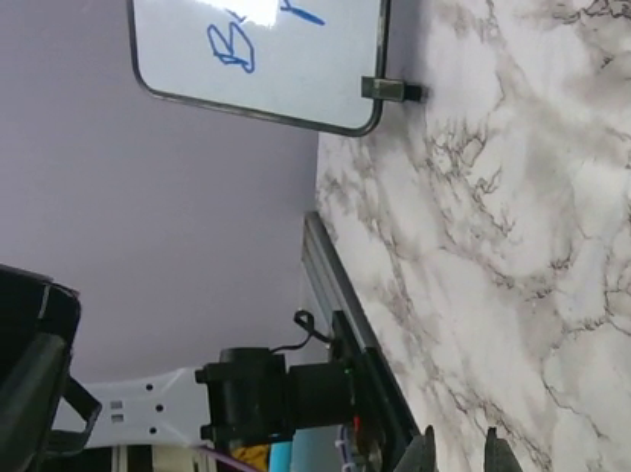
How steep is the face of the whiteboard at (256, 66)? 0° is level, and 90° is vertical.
44°
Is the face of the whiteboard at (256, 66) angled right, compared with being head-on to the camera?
no
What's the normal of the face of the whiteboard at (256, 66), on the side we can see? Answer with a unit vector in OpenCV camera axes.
[-0.56, 0.17, -0.81]
